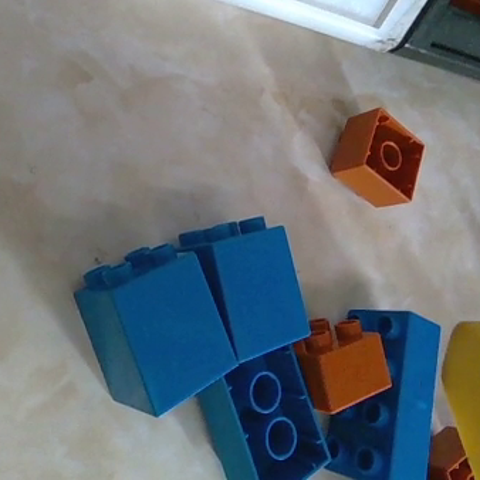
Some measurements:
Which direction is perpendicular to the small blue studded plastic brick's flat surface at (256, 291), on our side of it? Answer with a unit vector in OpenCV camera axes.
x=0.59, y=-0.11, z=-0.80
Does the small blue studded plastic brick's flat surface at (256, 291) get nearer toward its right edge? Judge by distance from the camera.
no
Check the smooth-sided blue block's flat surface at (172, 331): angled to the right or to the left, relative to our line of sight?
to the right
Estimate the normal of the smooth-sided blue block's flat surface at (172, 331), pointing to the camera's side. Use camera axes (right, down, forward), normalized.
x=0.57, y=-0.10, z=-0.81
